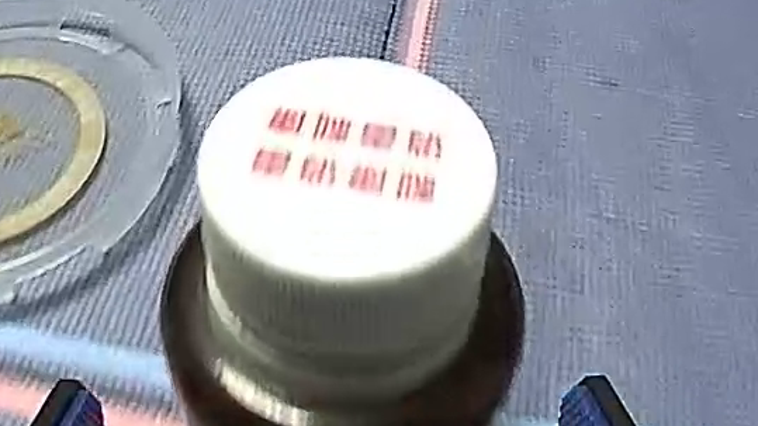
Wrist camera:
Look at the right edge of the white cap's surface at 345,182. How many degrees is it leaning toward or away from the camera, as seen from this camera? 0 degrees
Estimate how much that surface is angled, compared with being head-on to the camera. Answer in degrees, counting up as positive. 36
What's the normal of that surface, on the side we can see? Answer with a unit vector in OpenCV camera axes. x=0.03, y=-0.56, z=-0.83
